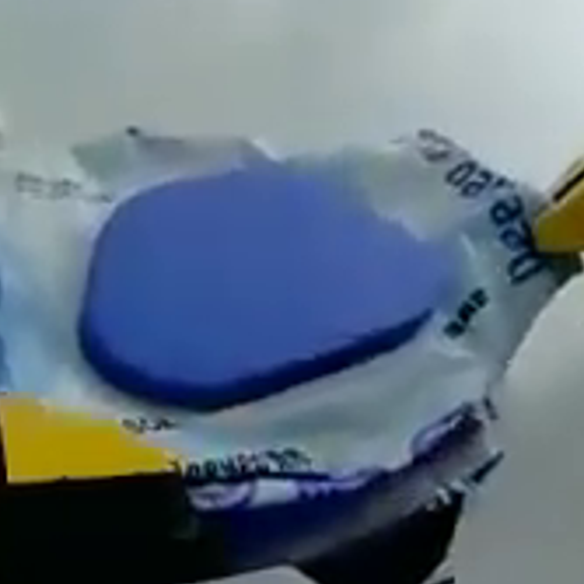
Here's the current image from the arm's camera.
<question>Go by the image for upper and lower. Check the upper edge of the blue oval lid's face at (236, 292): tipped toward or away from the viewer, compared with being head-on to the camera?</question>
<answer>away from the viewer</answer>
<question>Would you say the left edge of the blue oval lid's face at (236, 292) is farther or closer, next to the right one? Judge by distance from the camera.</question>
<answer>closer</answer>
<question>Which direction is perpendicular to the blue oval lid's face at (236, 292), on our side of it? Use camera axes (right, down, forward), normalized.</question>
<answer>x=0.38, y=-0.63, z=-0.68</answer>
